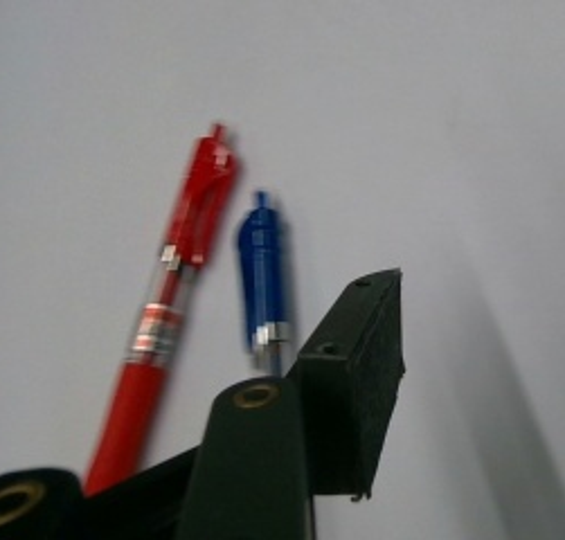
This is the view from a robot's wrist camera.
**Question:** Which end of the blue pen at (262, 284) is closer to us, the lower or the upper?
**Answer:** The lower end.

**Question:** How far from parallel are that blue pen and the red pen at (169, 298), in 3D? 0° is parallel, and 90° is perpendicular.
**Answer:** 19 degrees.

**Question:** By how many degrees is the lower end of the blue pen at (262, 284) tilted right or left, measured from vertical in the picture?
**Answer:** 5 degrees right.

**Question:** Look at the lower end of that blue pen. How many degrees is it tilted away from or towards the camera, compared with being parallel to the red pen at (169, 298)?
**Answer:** 7 degrees towards the camera.

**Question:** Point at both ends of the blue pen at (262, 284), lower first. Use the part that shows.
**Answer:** (270, 375) and (255, 192)

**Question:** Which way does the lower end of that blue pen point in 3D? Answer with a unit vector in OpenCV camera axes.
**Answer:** (0.09, 0.91, -0.40)

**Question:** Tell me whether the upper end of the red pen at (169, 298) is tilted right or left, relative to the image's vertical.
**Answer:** Right.

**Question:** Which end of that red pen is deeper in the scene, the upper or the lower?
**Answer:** The upper end.

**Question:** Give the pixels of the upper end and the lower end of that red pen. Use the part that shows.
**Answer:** (227, 128) and (102, 494)

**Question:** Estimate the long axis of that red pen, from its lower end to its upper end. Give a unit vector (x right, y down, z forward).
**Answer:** (0.22, -0.92, 0.31)

